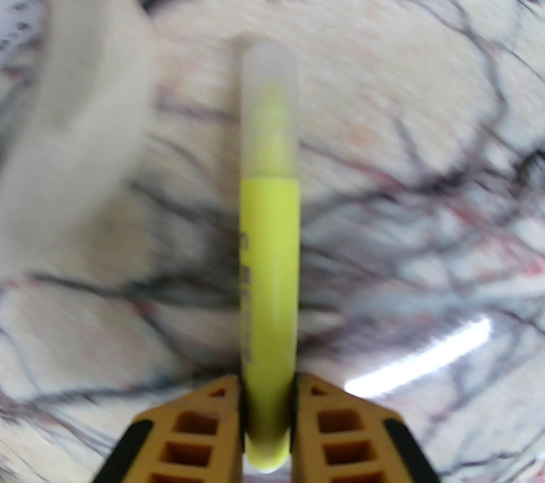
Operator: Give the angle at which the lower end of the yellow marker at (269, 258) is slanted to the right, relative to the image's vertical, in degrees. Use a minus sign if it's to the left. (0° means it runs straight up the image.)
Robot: -1
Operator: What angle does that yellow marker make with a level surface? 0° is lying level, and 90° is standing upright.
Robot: 3°
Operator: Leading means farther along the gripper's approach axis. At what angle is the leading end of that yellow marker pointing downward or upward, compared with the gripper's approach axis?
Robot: 66° up
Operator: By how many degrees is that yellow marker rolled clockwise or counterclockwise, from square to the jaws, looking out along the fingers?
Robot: 1° CW
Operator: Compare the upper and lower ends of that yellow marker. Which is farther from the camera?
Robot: lower
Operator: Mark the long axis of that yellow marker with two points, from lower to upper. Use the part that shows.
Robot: (265, 471) and (273, 41)
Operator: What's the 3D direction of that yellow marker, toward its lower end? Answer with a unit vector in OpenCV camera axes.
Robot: [-0.02, 1.00, 0.09]
